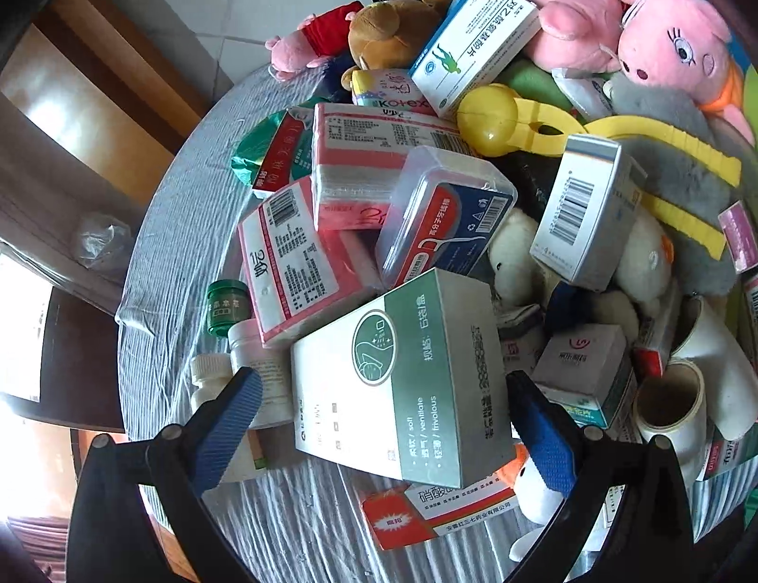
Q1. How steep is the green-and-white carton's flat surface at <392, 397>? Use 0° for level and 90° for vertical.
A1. 37°

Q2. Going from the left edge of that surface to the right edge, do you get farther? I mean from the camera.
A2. no

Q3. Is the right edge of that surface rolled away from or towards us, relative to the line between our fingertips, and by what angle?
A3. towards us by 54°

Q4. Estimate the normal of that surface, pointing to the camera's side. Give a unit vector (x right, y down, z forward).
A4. x=-0.80, y=-0.13, z=-0.58

